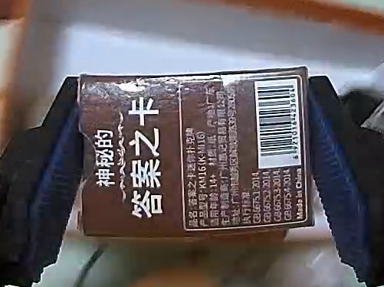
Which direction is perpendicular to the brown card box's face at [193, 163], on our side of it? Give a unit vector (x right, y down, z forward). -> x=-0.02, y=0.07, z=-1.00
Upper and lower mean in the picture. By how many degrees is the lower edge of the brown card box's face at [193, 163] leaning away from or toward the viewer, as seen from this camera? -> Away by 6°
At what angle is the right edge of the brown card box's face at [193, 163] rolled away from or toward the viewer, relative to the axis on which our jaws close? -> Toward by 1°
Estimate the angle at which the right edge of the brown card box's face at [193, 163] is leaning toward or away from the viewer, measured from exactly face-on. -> Toward by 1°
